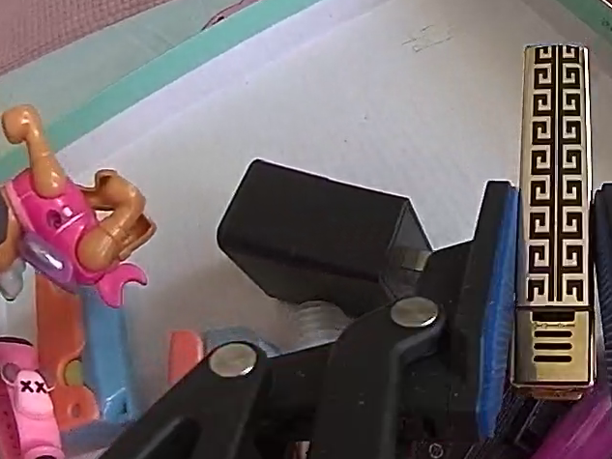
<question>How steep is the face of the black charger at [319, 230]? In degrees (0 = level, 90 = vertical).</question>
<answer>7°</answer>
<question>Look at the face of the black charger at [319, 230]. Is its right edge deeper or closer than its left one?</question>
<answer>Closer</answer>
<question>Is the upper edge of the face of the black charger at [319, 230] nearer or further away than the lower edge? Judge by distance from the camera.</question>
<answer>Further away</answer>
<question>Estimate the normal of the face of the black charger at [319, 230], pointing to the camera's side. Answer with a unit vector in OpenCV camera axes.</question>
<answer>[-0.35, -0.42, -0.84]</answer>
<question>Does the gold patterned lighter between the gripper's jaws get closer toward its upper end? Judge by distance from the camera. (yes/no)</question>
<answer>No</answer>
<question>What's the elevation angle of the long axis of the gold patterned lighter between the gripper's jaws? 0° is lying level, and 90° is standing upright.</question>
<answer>7°</answer>
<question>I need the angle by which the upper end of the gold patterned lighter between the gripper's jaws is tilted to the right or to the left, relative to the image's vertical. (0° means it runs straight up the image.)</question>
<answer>Right by 2°</answer>
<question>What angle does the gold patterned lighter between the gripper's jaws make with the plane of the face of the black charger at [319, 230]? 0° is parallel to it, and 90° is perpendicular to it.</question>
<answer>2°</answer>
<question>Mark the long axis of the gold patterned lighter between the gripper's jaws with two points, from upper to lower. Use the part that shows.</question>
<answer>[560, 43] and [550, 400]</answer>
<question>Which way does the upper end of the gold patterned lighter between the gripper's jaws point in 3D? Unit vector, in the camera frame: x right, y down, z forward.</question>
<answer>[0.23, -0.92, 0.32]</answer>
